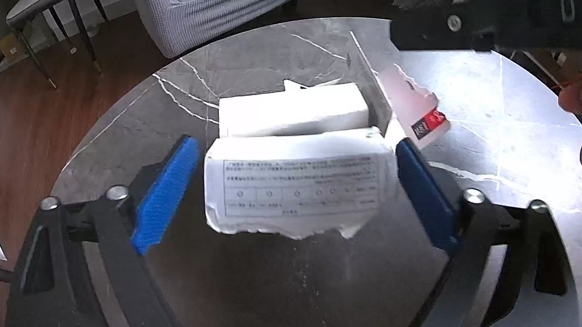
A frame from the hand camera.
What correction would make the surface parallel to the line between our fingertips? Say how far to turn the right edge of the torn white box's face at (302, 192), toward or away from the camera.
0 degrees
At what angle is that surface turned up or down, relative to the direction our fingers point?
38 degrees up
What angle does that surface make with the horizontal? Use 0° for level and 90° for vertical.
25 degrees
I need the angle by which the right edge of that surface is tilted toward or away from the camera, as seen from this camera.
3 degrees away
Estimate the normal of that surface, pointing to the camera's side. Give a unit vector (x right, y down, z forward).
x=0.00, y=-0.02, z=-1.00
